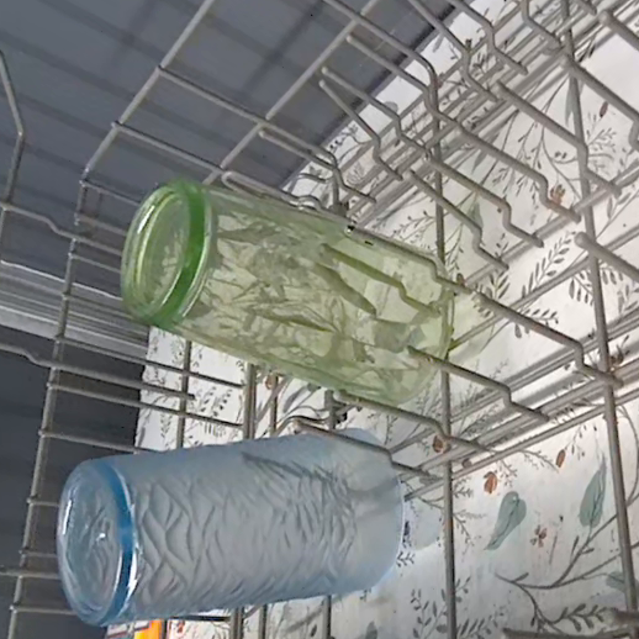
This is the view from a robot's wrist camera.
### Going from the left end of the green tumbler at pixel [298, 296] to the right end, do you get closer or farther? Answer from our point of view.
farther

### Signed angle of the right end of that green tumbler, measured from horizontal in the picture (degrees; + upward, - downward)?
-21

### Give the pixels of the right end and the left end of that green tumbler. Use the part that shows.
[449, 354] and [128, 232]

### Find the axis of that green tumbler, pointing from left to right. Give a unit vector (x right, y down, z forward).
[0.83, 0.29, 0.47]

